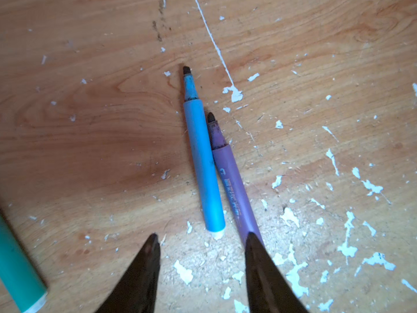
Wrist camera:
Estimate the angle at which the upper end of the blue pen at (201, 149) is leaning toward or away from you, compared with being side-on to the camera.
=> toward me by 4°
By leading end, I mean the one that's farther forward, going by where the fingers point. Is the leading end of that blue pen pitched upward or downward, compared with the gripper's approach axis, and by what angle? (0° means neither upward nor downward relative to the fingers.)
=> upward by 62°
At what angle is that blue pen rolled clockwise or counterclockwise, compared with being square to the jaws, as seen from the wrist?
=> counterclockwise by 12°
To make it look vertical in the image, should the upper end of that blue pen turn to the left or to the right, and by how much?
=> turn it to the right by 10°
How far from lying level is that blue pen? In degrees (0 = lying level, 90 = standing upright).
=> 2°
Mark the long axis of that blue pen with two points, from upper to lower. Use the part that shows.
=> (185, 66) and (217, 239)
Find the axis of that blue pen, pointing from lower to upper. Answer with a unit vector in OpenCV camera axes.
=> (-0.19, -0.98, -0.09)
